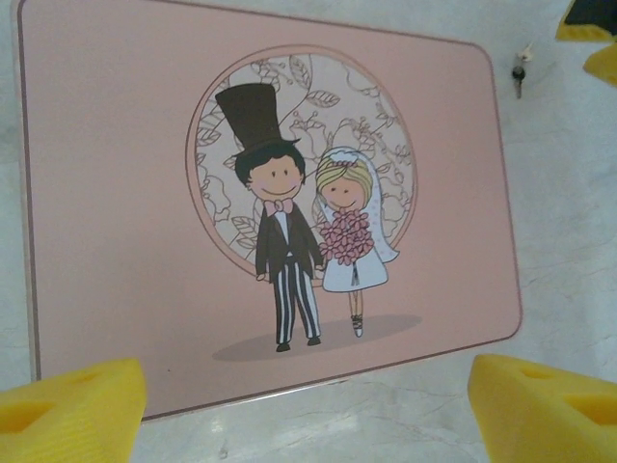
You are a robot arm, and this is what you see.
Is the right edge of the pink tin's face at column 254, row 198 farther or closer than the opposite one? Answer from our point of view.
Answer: farther
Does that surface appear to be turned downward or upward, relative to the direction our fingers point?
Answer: up
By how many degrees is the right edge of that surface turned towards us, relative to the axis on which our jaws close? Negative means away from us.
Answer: -20
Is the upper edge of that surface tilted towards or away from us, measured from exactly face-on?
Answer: away
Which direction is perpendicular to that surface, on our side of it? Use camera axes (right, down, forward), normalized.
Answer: (0.36, -0.08, -0.93)
